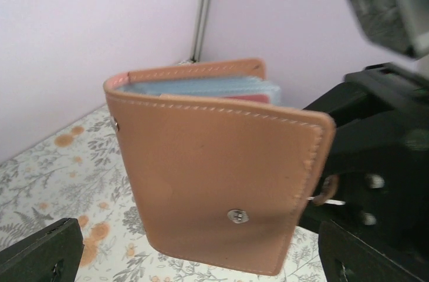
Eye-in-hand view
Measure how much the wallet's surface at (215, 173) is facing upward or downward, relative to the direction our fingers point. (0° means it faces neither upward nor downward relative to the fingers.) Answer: down by 9°
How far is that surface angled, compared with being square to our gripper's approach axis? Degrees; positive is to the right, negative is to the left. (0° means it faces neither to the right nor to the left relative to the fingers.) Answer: -19
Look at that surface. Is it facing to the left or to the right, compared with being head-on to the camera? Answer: left
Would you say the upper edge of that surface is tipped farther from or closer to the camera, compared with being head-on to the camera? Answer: closer
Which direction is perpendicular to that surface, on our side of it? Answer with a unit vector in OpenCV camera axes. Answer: (-0.27, 0.54, -0.80)
